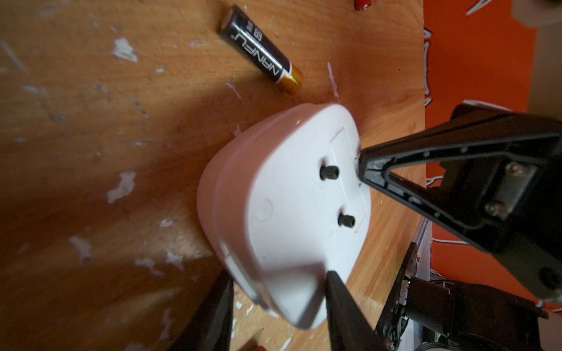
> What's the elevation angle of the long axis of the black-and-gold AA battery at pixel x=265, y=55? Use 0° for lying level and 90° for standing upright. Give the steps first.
Ends: left x=224, y=16; right x=299, y=88
Axis, right to left (right, down, forward): (-0.68, -0.28, -0.68)
Up: (0.70, 0.06, -0.71)
Result: 1 degree
